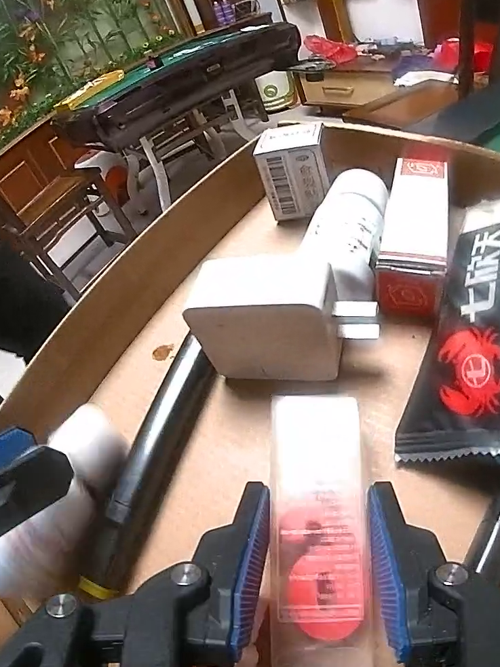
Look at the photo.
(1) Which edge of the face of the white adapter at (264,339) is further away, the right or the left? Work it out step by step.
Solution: Normal (right, down, forward): (-0.21, 0.75, -0.62)
Result: the left edge
